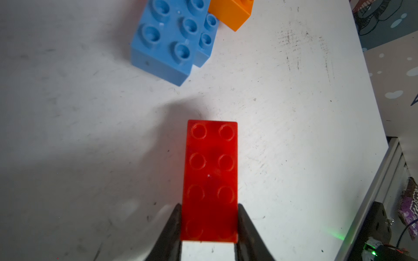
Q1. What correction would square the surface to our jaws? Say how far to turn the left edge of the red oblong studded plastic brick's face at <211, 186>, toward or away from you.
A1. Turn it away from me by 2 degrees.

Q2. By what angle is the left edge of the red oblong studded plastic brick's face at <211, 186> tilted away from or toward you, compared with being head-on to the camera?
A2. Toward by 3 degrees.

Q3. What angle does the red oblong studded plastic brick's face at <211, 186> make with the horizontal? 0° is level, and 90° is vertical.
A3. 26 degrees.

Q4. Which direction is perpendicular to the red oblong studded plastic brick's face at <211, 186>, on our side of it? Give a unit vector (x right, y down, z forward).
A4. x=0.04, y=-0.16, z=-0.99

